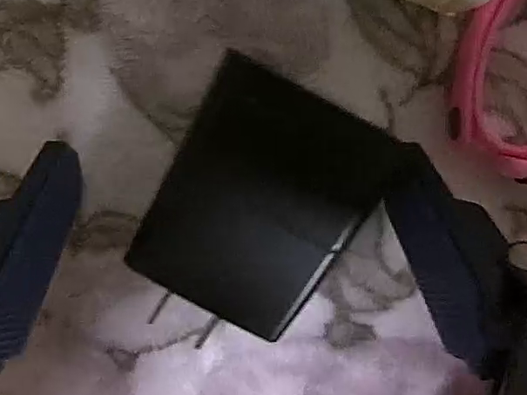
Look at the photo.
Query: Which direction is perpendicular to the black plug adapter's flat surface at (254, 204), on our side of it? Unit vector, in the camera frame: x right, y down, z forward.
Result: x=-0.05, y=0.24, z=-0.97
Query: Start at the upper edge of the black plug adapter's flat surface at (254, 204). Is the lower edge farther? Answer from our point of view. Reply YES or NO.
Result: YES
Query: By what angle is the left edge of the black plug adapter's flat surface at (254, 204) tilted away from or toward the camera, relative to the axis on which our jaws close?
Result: away by 7°
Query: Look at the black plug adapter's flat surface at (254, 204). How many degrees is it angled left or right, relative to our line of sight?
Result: left by 4°
